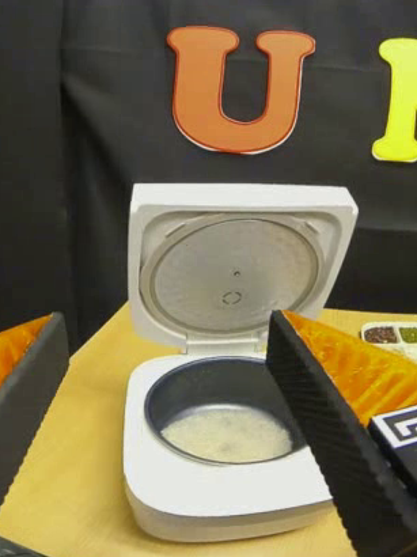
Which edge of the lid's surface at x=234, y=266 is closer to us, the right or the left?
left
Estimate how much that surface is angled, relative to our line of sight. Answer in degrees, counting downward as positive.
43
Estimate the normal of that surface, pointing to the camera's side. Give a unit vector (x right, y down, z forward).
(0.09, 0.70, -0.71)
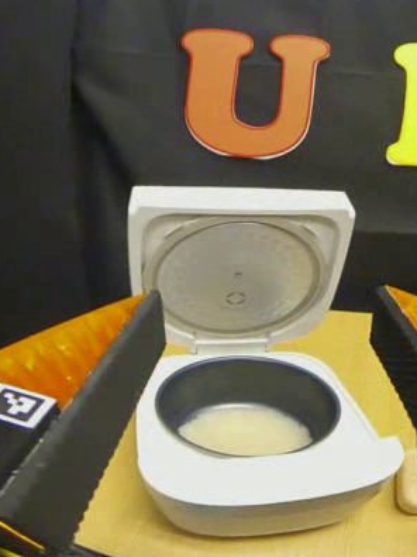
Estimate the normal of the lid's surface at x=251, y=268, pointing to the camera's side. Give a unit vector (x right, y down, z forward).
(0.06, 0.68, -0.73)
